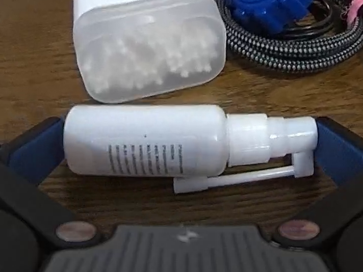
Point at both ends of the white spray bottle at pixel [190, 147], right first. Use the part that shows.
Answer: [318, 147] and [62, 137]
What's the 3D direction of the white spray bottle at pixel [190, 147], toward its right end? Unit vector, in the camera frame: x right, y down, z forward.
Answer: [0.99, 0.05, 0.12]
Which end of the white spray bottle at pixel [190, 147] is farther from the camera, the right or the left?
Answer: Right.
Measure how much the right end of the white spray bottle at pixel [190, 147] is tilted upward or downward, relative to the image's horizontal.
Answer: 2 degrees down.
